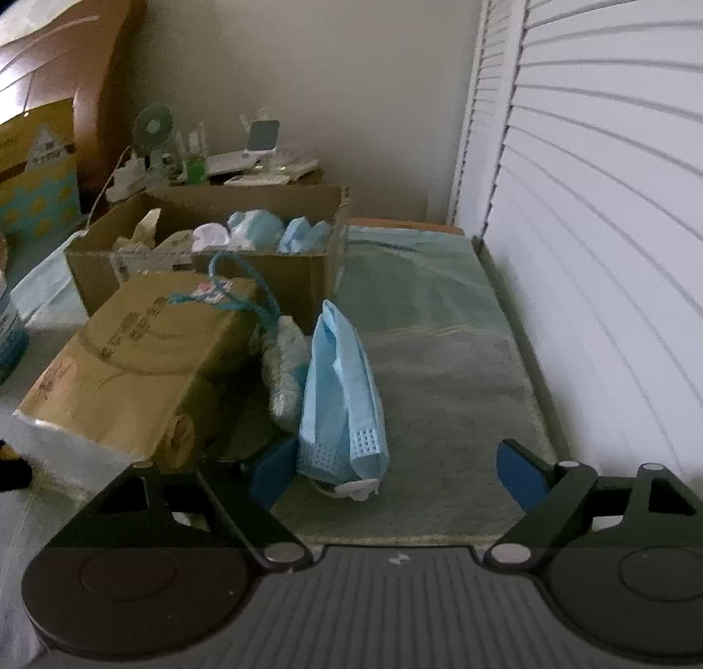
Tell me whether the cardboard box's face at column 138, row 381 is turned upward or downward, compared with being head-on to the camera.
up

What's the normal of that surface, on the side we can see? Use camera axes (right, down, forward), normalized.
x=0.07, y=-0.77, z=-0.63

